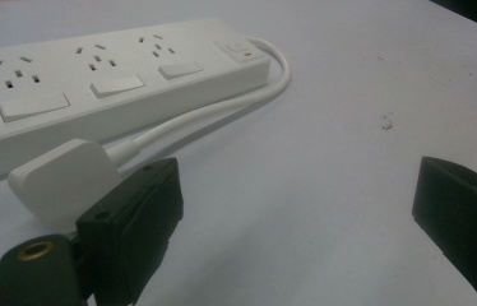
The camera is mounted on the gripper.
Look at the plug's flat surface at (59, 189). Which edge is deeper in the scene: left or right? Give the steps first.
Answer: Normal (right, down, forward): x=0.76, y=0.18, z=-0.63
Result: right
